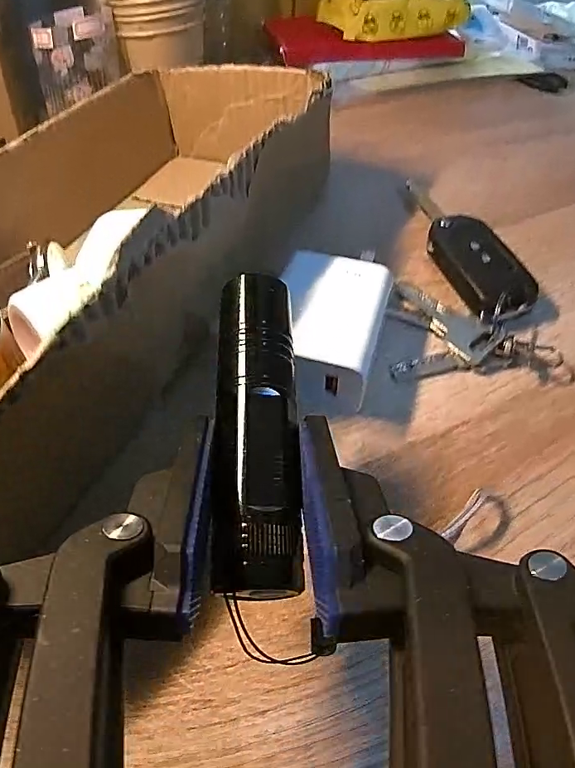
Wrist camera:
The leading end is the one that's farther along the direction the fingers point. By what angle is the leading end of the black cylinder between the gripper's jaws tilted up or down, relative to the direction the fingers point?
37 deg up
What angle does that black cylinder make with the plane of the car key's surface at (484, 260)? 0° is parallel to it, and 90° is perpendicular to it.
8 deg
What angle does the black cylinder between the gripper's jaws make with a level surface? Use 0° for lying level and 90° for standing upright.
7 deg
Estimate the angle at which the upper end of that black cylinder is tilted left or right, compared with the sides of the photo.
0 deg
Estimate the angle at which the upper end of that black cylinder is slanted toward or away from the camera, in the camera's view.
25 deg away
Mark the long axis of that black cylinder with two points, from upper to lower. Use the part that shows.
(255, 274) and (256, 598)
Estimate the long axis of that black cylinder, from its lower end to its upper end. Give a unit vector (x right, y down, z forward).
[-0.04, -0.88, 0.47]
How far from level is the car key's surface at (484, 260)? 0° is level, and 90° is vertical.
2 deg
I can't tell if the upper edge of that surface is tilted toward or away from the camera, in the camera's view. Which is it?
away
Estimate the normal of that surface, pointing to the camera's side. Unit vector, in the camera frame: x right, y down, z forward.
[-0.06, -0.59, -0.80]
